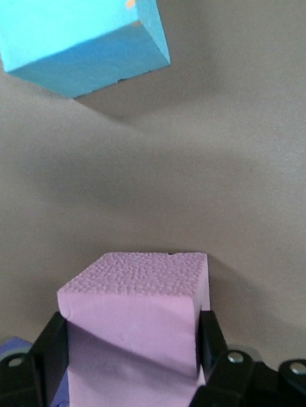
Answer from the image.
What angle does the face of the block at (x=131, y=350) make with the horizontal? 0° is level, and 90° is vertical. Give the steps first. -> Normal (right, down, forward): [-0.20, 0.10, -0.97]
Up: [-0.24, 0.11, -0.96]
Result: 2°
